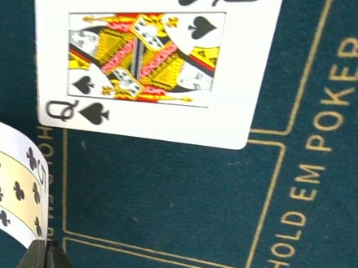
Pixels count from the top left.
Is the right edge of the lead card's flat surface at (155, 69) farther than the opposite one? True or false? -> false
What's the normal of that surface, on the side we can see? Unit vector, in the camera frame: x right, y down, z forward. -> x=-0.11, y=0.26, z=-0.96
